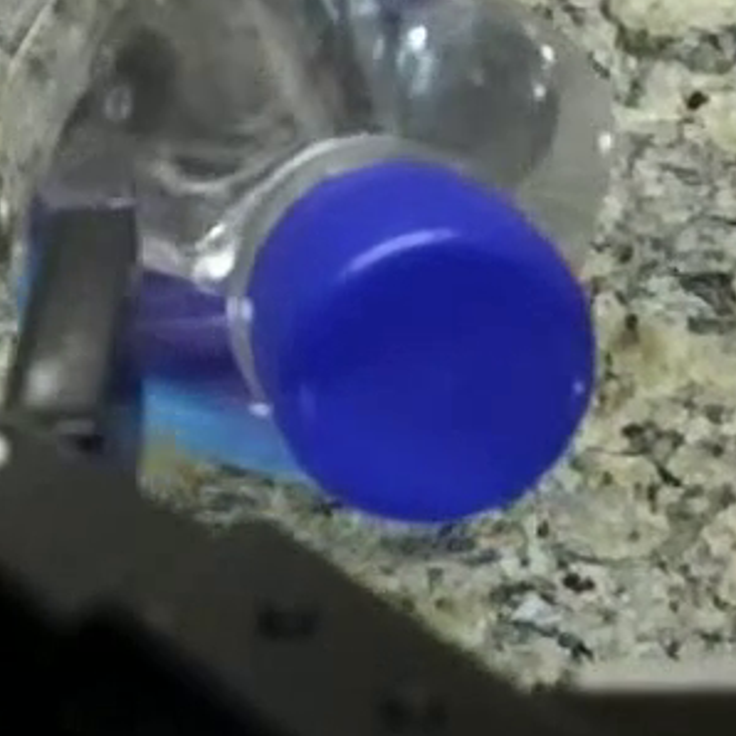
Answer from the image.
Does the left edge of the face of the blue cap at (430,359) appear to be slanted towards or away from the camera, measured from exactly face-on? towards
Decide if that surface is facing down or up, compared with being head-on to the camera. down
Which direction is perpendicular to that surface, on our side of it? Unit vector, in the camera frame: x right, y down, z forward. (0.17, 0.37, -0.91)
